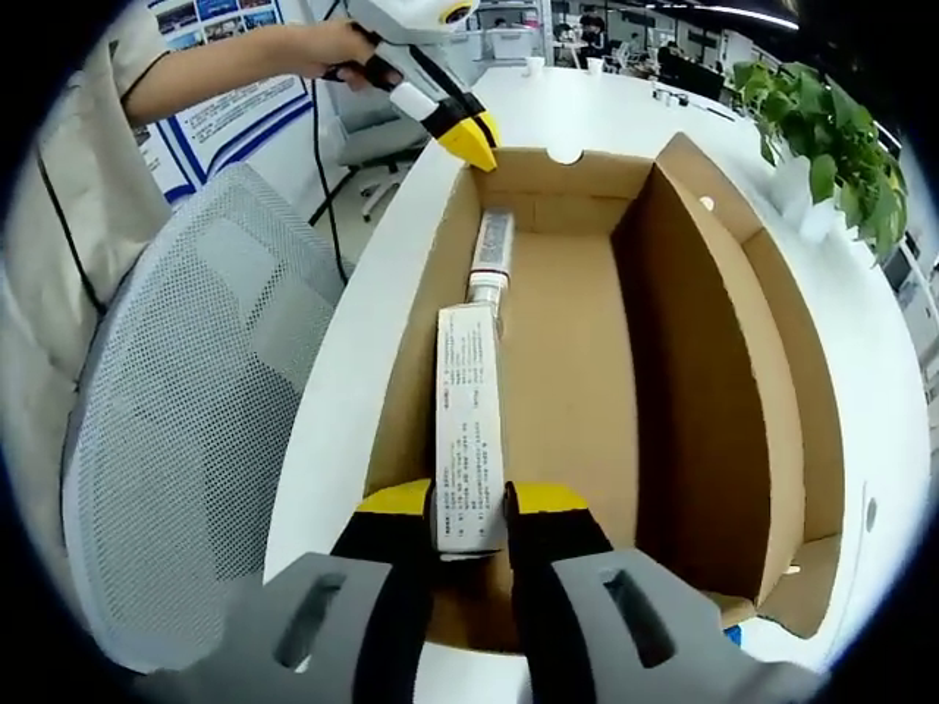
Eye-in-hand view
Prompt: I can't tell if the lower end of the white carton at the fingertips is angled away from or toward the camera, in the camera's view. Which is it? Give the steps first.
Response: Ends: lower <471, 554>; upper <465, 304>
Axis, upper to lower (right, down, forward): x=0.02, y=0.84, z=-0.55
Result: Toward

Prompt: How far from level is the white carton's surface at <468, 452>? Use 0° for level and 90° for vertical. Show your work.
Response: Normal (right, down, forward): x=-0.11, y=-0.55, z=-0.83
Up: x=-0.14, y=-0.50, z=-0.85
Result: 4 deg

